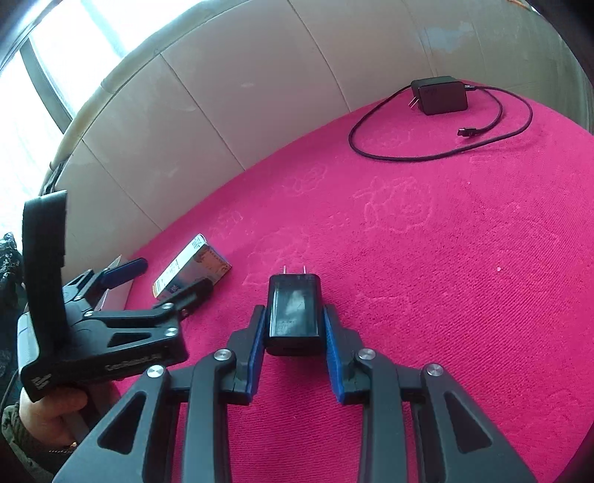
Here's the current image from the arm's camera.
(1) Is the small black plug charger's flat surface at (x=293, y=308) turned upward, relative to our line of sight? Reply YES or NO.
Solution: YES
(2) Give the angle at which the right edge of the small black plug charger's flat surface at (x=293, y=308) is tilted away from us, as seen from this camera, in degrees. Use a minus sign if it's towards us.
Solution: -4
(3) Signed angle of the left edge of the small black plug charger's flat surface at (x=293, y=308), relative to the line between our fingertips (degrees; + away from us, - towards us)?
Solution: 4
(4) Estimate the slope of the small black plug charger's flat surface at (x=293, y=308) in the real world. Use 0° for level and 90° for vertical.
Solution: 26°
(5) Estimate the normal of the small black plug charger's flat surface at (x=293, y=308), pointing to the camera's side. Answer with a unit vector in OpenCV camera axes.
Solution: (-0.05, -0.80, -0.59)
